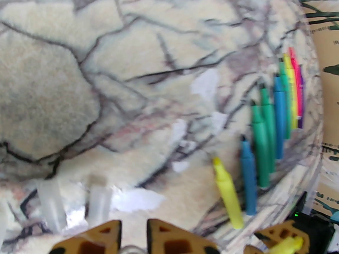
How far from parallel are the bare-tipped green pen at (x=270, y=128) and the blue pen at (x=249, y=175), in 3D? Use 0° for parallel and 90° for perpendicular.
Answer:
5 degrees.
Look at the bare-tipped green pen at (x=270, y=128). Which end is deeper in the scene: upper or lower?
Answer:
The lower end.
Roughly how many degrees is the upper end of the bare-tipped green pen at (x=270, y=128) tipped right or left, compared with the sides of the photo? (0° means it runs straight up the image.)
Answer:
Left by 7 degrees.
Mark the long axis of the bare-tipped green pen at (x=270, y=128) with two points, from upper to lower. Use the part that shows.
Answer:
(x=262, y=83) and (x=273, y=172)
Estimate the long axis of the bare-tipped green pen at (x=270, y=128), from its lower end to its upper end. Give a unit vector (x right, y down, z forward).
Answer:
(-0.28, -0.94, -0.21)
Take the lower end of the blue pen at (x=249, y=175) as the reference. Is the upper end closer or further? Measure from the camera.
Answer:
Closer.
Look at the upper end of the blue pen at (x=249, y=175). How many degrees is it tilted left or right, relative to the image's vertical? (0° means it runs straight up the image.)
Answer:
Left by 5 degrees.
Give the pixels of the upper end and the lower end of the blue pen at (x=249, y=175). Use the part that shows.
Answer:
(x=244, y=134) and (x=251, y=215)
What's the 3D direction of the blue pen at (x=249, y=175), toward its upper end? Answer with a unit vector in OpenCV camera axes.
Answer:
(-0.32, -0.90, -0.28)
